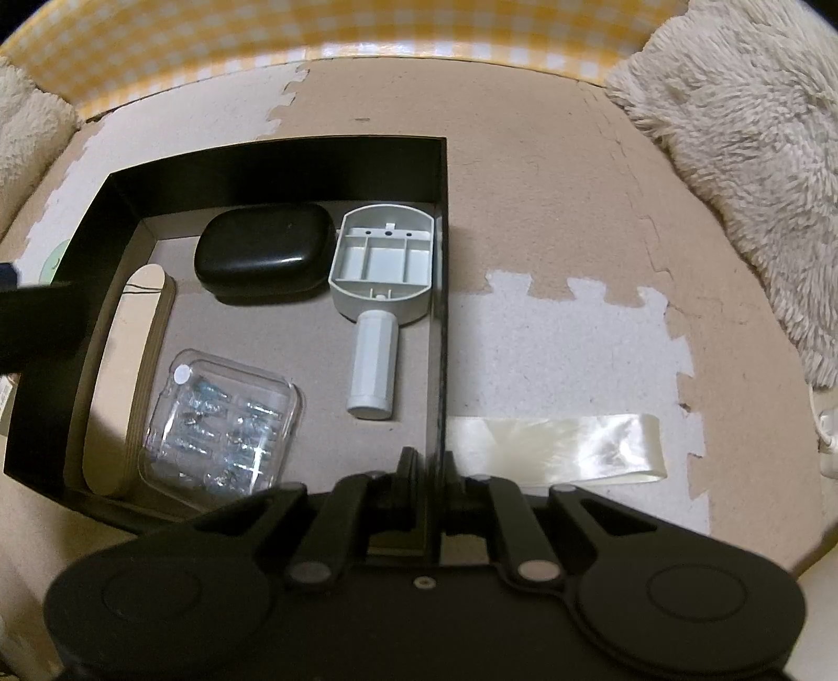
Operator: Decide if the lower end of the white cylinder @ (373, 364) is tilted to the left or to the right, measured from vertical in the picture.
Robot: left
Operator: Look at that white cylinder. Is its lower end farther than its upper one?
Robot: no
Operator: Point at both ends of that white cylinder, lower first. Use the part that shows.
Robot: (366, 419) and (382, 310)
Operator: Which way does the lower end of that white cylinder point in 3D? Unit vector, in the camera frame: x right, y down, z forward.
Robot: x=-0.10, y=0.90, z=-0.42
